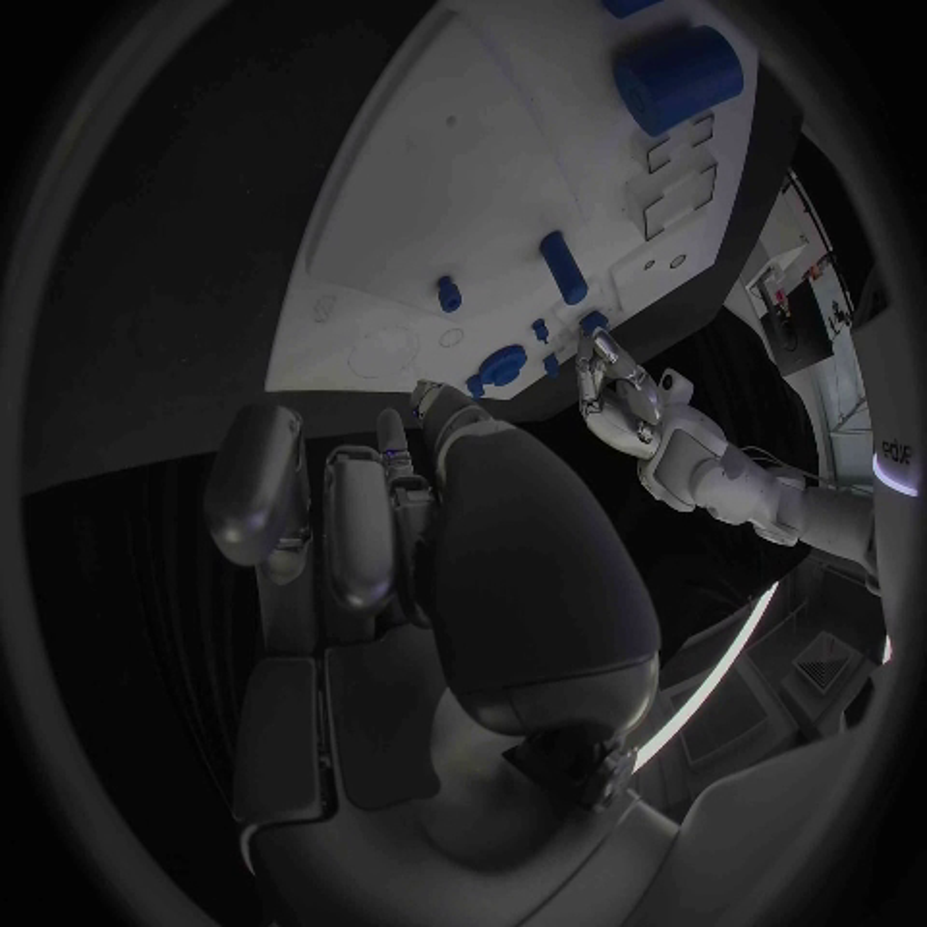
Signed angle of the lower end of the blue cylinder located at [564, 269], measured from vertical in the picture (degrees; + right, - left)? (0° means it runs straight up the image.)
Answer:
27
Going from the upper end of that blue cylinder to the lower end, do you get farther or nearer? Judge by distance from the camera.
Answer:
nearer
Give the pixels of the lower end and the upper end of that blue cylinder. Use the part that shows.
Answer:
[580, 301] and [547, 237]
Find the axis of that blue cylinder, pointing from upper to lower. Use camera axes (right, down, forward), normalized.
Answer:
x=0.35, y=0.93, z=-0.10
